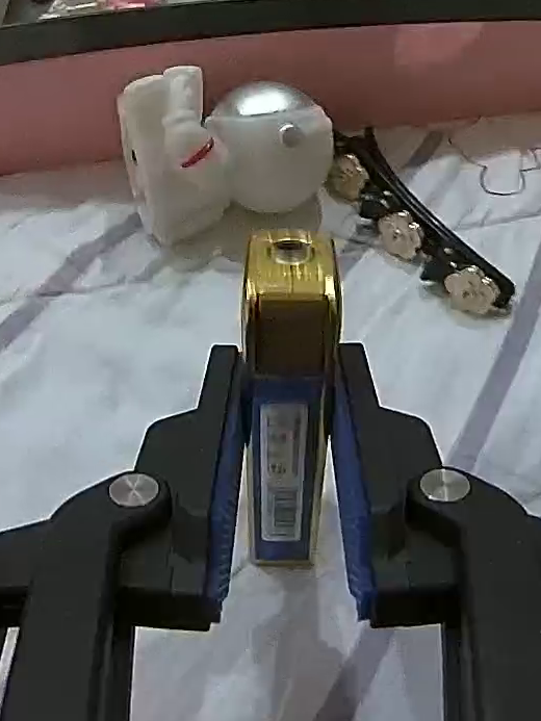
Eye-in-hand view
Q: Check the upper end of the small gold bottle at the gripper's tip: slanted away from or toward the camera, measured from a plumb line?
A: Away
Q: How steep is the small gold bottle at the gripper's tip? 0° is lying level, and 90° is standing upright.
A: 66°
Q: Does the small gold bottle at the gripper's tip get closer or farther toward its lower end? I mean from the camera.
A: Farther
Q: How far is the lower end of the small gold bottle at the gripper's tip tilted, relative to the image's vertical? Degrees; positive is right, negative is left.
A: -1
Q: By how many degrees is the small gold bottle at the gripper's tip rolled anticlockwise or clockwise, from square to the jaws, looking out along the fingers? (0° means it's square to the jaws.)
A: 0°
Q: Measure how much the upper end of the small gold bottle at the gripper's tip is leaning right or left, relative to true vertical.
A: Left by 7°
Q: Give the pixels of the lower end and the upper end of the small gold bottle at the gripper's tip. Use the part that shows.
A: <285, 567> and <289, 231>
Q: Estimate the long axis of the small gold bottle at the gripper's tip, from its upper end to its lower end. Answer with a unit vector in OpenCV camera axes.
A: (0.00, 0.84, 0.54)
